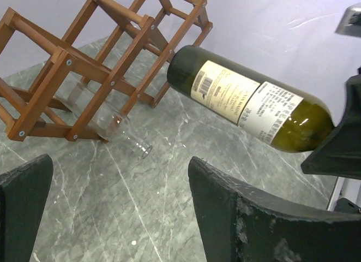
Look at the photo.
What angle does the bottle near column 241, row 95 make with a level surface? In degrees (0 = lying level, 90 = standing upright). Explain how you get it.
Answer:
Ends: left column 173, row 57; right column 322, row 141
Axis, right to left (right, down, forward): (-0.73, -0.57, 0.37)
Up: (0.28, -0.63, -0.72)
Result: 7°
